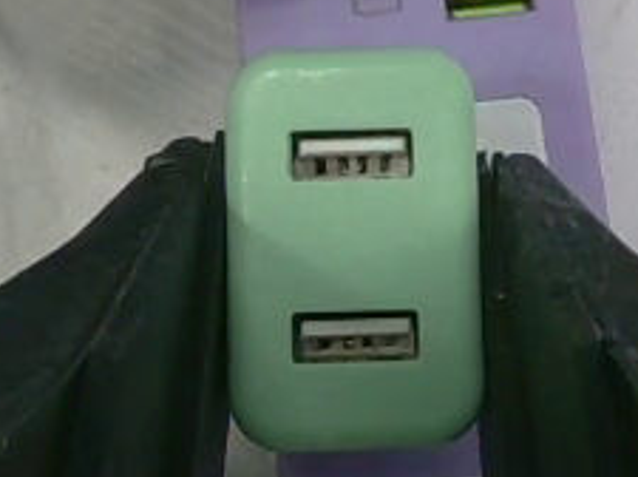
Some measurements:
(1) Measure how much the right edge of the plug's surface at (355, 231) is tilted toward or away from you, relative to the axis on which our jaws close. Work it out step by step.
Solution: Normal (right, down, forward): (-0.04, -0.06, -1.00)
Line between the fingertips: (1.00, 0.00, -0.04)
Result: 0 deg
